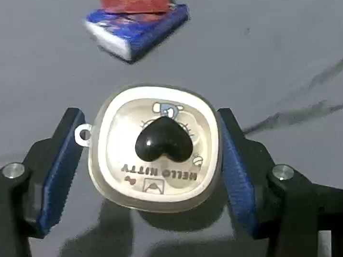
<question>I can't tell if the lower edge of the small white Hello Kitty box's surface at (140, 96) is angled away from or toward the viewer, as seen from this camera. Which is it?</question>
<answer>Toward the viewer.</answer>
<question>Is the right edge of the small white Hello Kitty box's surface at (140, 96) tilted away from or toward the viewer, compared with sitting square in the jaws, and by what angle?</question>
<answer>6° away from the viewer.</answer>
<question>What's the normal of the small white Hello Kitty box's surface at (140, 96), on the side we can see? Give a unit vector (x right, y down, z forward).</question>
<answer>[0.18, -0.28, -0.94]</answer>
